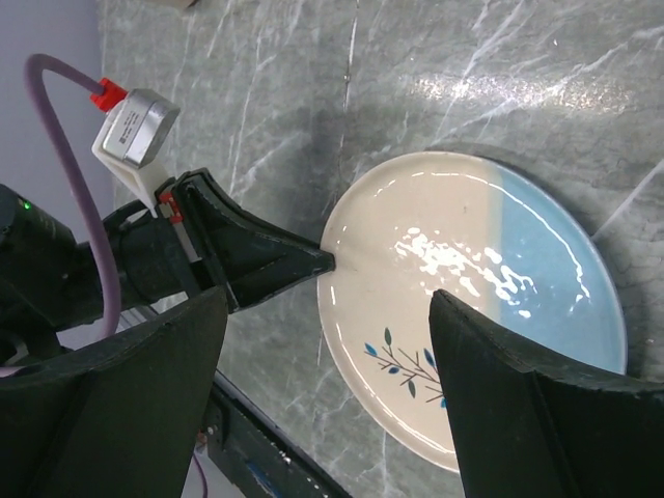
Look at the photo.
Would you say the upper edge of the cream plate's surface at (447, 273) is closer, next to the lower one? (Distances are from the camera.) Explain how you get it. Normal (right, down, forward): (-0.68, 0.17, -0.71)
Result: yes
